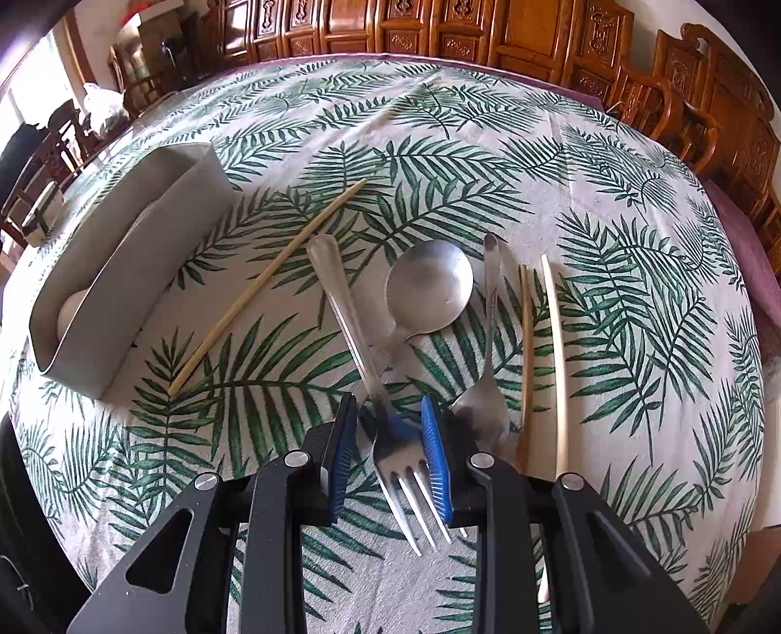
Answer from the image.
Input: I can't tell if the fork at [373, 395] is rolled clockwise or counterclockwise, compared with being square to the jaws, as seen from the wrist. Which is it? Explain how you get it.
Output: Ends: upper [323, 234]; lower [431, 552]
Axis, lower to upper (right, down, forward): (-0.33, -0.83, 0.45)
Fingers: (-0.01, -0.22, 0.98)
Result: counterclockwise
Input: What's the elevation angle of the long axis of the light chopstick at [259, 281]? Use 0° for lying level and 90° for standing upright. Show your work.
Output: Ends: upper [365, 178]; lower [170, 396]
Axis, lower to upper (right, down, forward): (0.56, -0.75, 0.36)
Up: (-0.03, -0.47, -0.88)
Result: 1 degree
